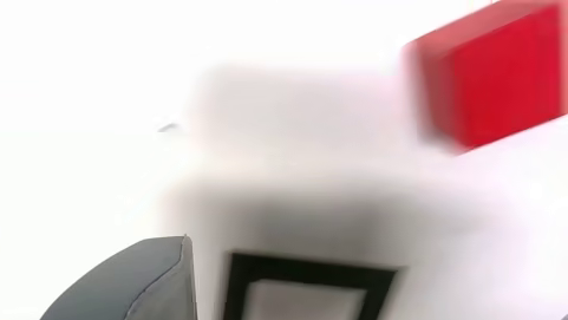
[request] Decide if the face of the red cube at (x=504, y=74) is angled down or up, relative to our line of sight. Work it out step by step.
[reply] Normal (right, down, forward): [0.04, 0.28, -0.96]
Result: Down
